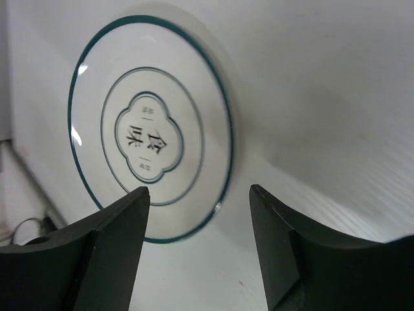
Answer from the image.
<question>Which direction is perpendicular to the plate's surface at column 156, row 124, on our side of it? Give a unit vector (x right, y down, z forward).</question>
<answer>[-0.61, 0.25, -0.76]</answer>
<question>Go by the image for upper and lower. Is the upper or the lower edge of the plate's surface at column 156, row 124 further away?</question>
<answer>the lower edge</answer>
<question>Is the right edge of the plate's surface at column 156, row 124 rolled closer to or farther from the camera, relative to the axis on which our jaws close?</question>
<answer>closer to the camera</answer>
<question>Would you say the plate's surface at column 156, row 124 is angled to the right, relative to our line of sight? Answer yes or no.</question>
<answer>no</answer>
